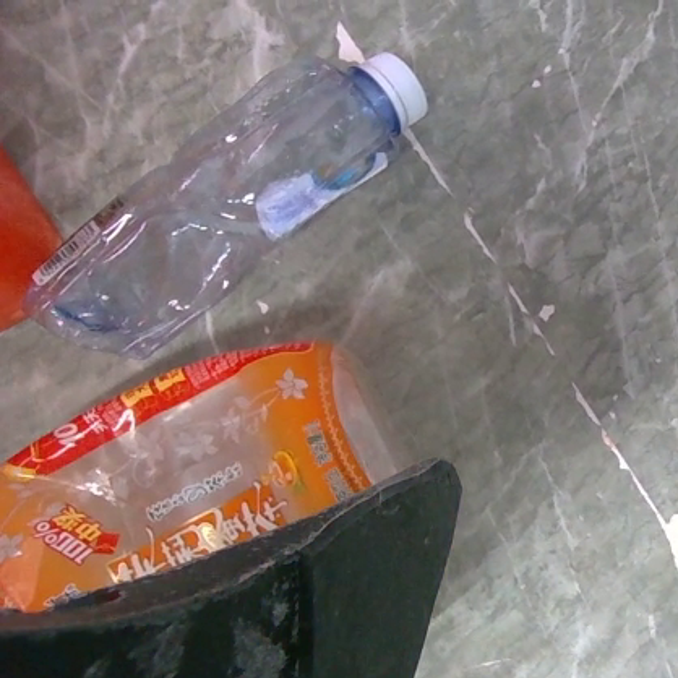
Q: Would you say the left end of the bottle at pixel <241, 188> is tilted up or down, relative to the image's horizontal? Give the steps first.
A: Ends: left <61, 337>; right <400, 56>
Result: down
